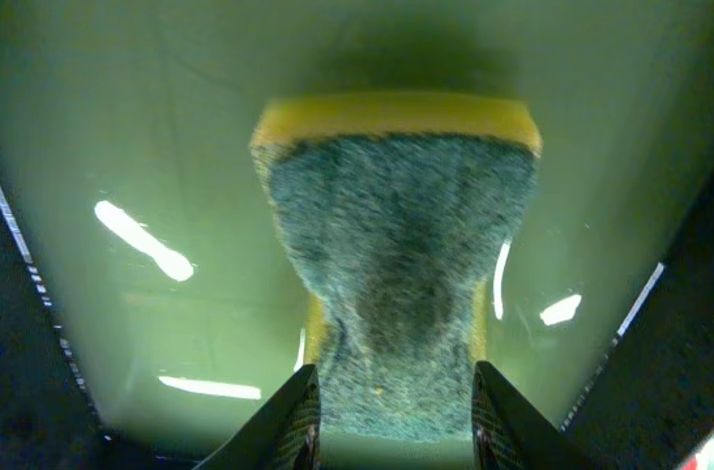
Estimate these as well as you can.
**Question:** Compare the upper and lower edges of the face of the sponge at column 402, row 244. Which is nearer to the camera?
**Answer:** Upper.

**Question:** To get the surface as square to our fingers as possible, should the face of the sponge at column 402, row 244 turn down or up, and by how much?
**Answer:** Turn it 6° up.

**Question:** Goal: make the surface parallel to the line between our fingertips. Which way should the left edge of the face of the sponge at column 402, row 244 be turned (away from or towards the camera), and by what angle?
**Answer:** Turn it 1° towards the camera.

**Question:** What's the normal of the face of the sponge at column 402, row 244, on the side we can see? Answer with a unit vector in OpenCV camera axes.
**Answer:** x=-0.10, y=0.53, z=-0.84

